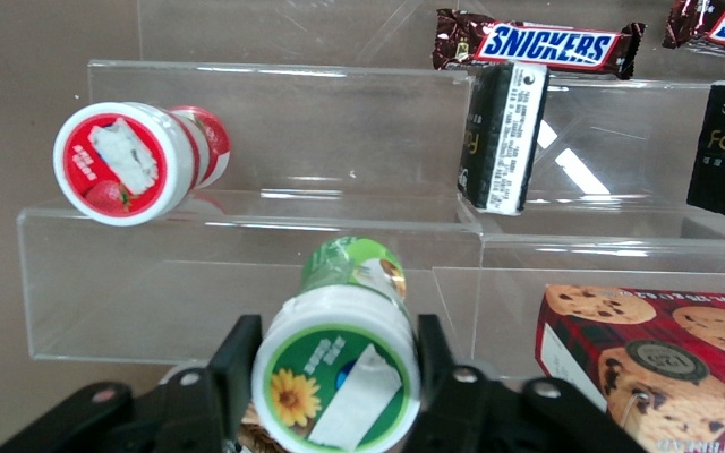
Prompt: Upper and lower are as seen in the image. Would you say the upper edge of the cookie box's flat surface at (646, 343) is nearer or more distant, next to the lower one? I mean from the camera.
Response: More distant.

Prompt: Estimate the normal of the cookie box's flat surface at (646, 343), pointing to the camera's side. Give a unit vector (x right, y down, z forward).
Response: [0.01, -0.95, -0.30]

